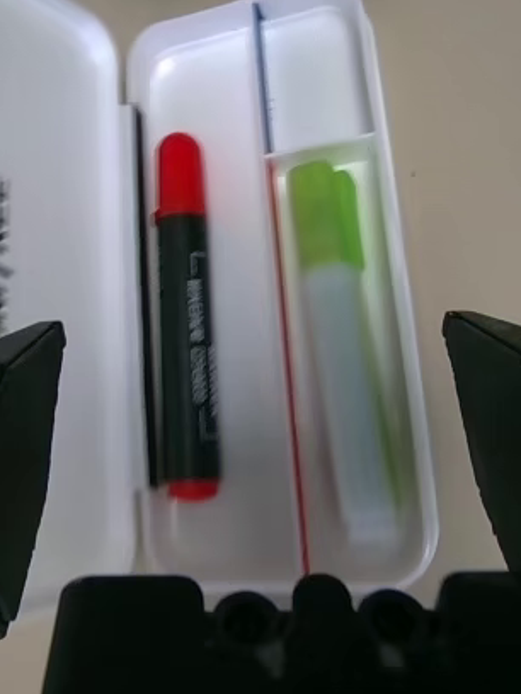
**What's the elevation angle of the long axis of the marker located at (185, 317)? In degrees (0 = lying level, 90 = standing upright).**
1 degree.

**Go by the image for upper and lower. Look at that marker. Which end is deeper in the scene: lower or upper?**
The upper end.

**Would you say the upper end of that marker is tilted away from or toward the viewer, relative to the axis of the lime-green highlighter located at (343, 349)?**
Away from the viewer.

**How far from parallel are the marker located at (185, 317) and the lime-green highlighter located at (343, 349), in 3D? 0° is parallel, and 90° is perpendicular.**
10 degrees.

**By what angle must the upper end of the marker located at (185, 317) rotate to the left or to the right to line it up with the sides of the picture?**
Turn it 2 degrees to the right.

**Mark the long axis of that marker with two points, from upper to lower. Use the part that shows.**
(178, 133) and (193, 501)

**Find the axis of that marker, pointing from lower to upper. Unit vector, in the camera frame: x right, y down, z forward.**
x=-0.07, y=-0.97, z=0.22

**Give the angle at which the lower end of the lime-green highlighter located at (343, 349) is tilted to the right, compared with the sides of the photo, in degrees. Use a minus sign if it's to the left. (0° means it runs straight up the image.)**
8

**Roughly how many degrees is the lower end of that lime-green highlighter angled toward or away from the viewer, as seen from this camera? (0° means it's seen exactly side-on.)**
2 degrees toward the viewer.

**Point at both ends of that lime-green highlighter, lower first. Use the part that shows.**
(370, 545) and (315, 161)

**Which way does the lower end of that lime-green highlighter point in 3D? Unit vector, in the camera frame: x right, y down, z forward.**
x=0.13, y=0.99, z=-0.05

